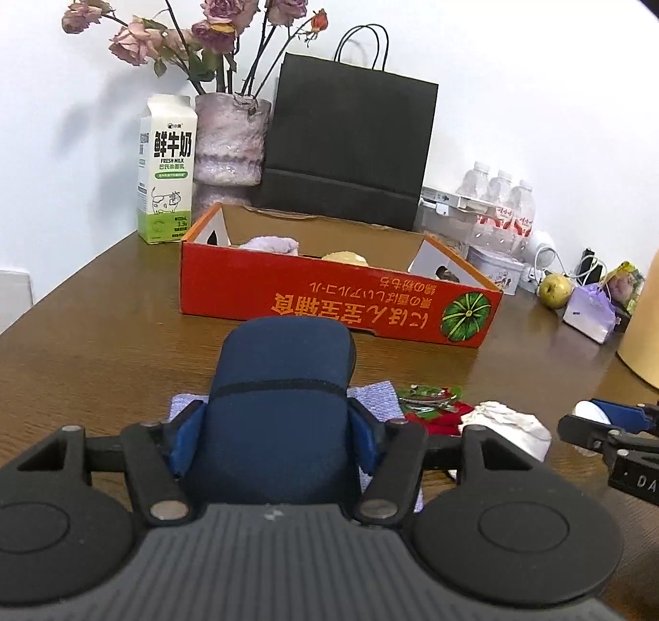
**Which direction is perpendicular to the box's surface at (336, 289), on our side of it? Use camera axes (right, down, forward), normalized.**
x=0.13, y=0.48, z=-0.87

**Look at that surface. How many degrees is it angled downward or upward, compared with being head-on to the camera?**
26° down.

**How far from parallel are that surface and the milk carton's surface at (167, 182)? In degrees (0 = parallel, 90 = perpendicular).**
33°.

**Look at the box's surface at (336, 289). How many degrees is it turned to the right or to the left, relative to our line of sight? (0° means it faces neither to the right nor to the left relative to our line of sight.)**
9° right.

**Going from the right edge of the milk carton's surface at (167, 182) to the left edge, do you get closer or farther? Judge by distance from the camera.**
Closer.

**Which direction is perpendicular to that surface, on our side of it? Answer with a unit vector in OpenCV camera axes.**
x=0.65, y=0.42, z=-0.63

